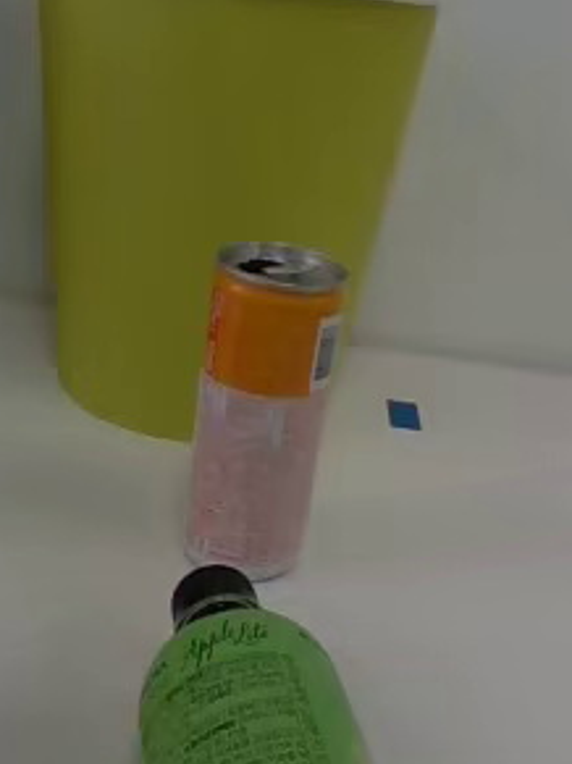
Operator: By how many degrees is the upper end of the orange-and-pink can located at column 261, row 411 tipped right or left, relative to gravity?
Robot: 0°.
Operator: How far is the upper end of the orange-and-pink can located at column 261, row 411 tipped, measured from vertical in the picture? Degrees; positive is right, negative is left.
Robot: 8
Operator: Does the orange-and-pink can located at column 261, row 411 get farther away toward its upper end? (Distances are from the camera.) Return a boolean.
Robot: False
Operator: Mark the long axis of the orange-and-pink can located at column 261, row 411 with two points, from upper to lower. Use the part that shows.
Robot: column 286, row 245 and column 238, row 576
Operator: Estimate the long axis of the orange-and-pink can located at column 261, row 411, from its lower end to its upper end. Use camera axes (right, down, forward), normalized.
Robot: [0.14, -0.90, -0.41]
